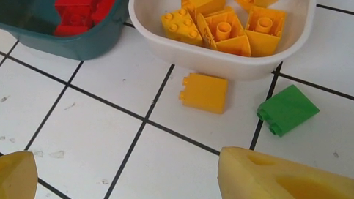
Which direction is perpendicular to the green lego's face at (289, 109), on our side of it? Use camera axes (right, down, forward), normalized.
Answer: [-0.02, -0.38, -0.92]
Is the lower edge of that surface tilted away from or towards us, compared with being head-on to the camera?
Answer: towards us
